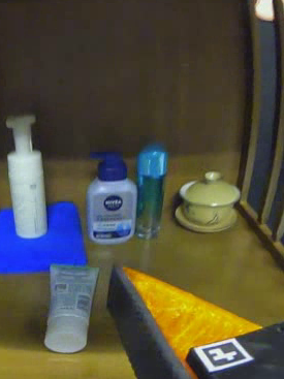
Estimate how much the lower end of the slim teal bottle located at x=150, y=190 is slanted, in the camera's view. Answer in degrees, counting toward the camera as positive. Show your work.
Ends: lower x=146, y=238; upper x=151, y=142
Axis, upper to lower (right, down, forward): (-0.02, 0.89, 0.45)
Result: -28
